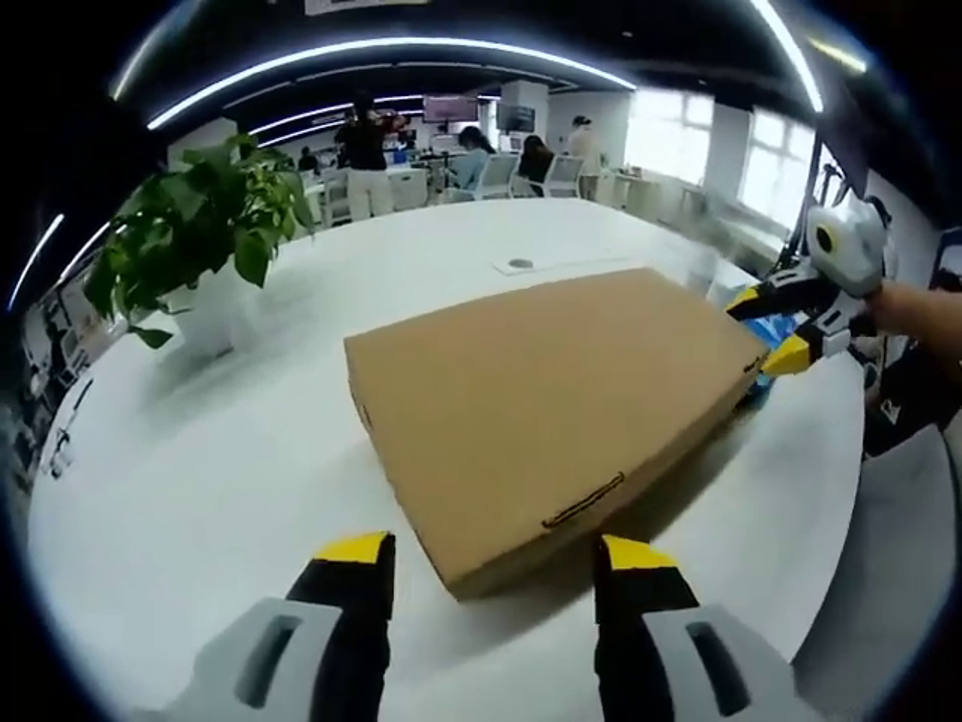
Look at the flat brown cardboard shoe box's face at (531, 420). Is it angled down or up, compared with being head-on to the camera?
Up
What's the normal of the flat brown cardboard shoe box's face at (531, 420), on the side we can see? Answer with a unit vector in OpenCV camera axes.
x=0.01, y=-0.76, z=-0.65
